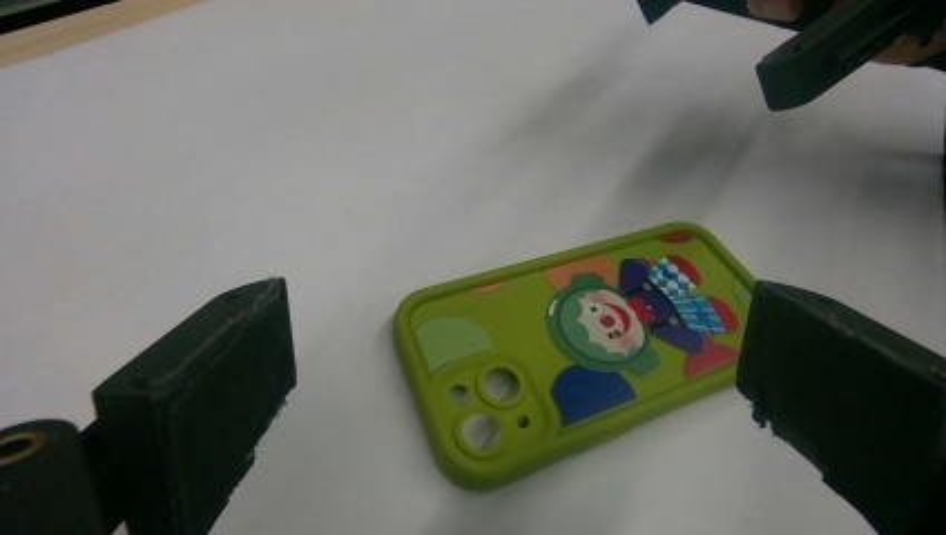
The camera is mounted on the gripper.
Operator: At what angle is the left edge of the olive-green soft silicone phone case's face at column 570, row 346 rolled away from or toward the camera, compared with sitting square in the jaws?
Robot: 5° toward the camera
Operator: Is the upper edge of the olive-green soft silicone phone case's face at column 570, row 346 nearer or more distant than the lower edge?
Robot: more distant
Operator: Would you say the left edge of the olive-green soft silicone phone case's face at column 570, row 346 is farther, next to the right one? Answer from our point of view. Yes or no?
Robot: no
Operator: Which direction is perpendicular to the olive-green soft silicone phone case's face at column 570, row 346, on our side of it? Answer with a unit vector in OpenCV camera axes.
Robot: [0.08, -0.66, -0.75]
